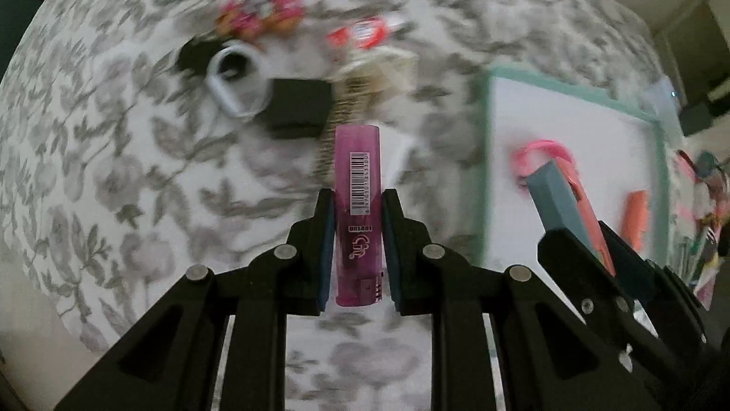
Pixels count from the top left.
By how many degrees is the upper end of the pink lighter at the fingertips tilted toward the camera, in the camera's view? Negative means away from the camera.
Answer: 11
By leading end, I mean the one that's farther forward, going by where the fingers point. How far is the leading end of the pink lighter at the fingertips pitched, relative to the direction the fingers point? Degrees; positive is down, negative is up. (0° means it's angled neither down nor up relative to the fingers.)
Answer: -66
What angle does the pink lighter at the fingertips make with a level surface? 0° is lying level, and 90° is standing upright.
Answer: 12 deg
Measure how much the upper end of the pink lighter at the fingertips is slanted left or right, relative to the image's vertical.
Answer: Left by 1 deg
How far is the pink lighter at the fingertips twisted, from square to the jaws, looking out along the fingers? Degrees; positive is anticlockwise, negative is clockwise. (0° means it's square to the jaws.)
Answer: 1
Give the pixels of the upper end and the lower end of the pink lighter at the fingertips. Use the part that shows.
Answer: 356,125 and 357,306
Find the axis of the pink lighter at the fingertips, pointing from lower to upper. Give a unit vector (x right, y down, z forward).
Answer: x=-0.01, y=-0.99, z=-0.14
